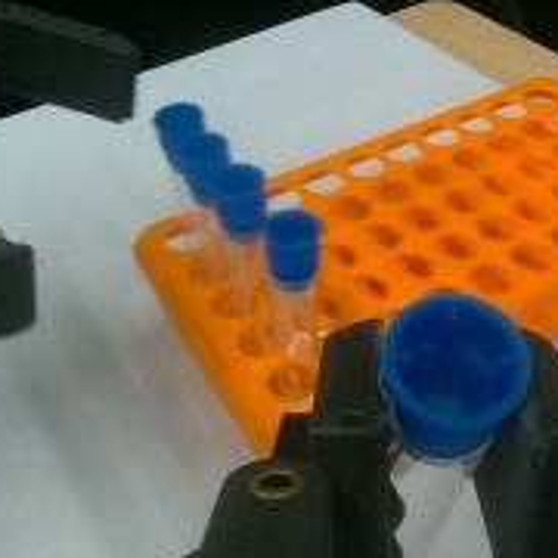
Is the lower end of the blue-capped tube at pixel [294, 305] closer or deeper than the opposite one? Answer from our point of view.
deeper

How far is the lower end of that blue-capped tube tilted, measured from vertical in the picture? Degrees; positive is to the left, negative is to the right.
-2

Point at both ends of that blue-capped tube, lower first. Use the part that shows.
[297, 398] and [290, 212]

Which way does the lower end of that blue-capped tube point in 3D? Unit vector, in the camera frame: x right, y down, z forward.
(0.04, 0.66, 0.75)

